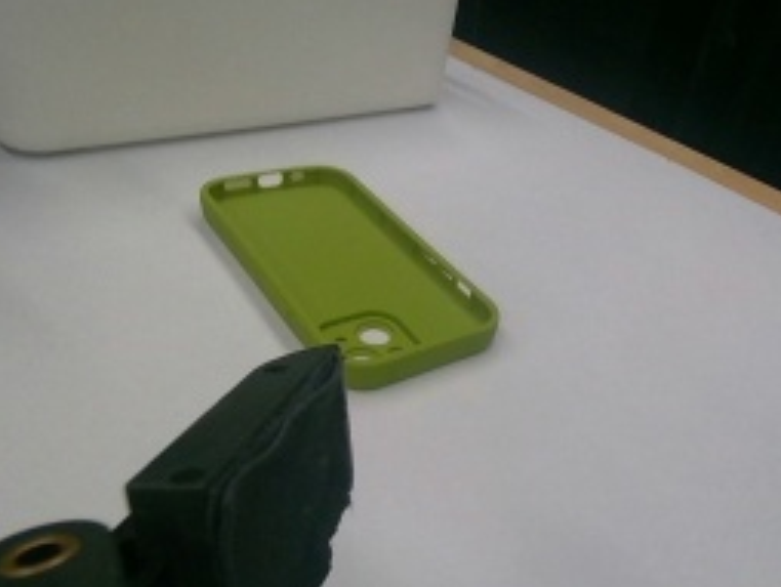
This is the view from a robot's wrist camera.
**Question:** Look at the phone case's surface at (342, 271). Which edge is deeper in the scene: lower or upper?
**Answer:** Upper

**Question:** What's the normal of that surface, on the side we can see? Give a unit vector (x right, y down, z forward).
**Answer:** [0.06, -0.80, -0.59]

